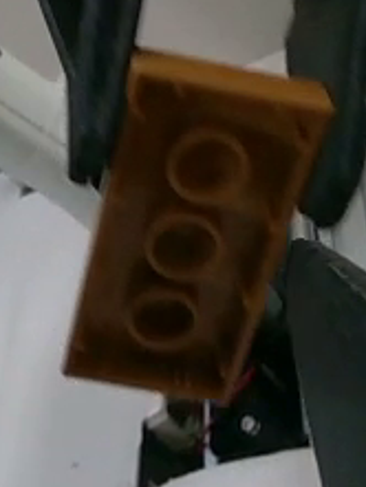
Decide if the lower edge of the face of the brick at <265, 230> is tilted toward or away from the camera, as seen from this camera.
away
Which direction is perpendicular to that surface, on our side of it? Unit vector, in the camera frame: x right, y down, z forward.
x=0.00, y=0.61, z=-0.79
